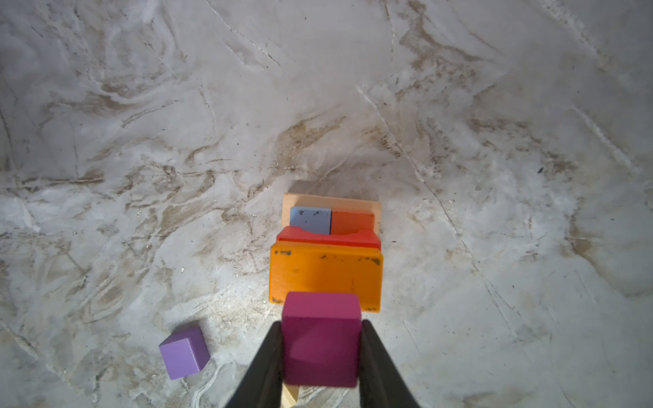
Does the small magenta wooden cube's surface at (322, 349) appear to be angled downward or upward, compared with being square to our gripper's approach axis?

Upward.

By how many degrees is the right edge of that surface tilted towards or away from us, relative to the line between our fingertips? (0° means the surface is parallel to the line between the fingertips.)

3 deg towards us.

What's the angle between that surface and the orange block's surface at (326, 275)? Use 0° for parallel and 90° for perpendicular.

3 deg.

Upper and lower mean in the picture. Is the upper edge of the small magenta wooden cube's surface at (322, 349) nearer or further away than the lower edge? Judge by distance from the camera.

Nearer.

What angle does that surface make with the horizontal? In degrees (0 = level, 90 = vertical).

2 deg.

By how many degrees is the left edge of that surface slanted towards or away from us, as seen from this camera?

2 deg away from us.

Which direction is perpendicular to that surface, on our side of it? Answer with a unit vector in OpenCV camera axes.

x=-0.01, y=0.12, z=-0.99

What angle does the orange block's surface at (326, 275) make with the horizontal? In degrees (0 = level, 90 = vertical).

1 deg.

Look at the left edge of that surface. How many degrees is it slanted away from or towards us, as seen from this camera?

3 deg away from us.

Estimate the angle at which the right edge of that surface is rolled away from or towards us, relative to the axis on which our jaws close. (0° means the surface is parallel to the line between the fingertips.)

4 deg towards us.

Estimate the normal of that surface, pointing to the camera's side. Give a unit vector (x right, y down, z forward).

x=-0.04, y=0.07, z=-1.00

